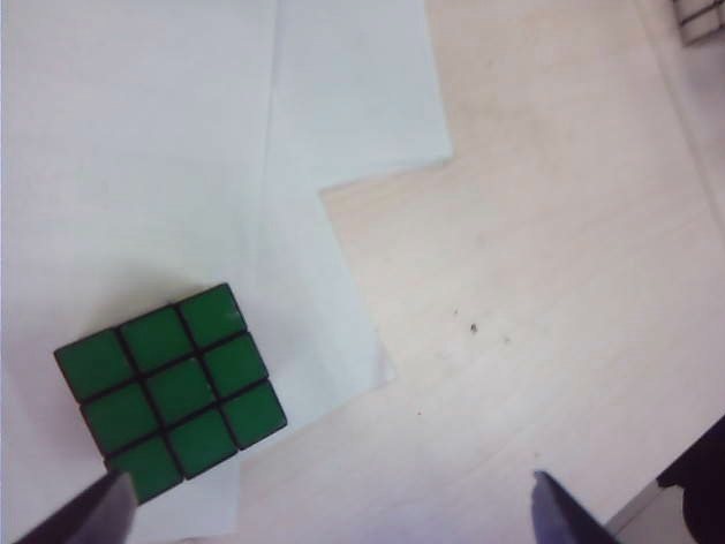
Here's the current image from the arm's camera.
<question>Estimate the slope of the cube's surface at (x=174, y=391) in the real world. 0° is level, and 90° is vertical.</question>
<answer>1 degree</answer>
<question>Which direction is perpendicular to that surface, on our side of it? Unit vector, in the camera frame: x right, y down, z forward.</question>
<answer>x=0.37, y=-0.07, z=-0.93</answer>
